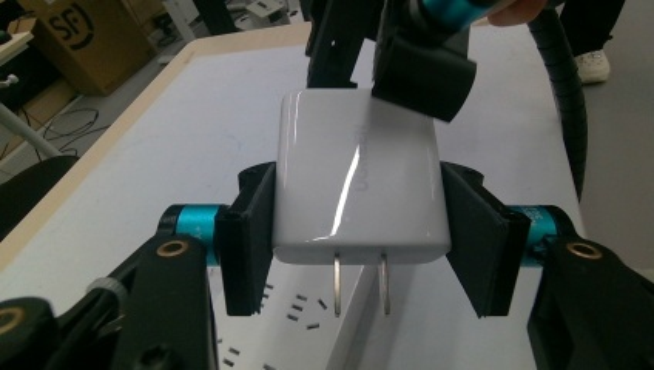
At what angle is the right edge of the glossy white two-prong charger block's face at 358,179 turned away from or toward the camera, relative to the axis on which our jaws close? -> 0°
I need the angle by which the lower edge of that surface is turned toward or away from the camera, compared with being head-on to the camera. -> 25° toward
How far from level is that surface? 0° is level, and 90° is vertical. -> 22°
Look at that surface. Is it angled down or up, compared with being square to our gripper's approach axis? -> up
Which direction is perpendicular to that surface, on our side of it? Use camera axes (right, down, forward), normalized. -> (-0.01, -0.41, -0.91)
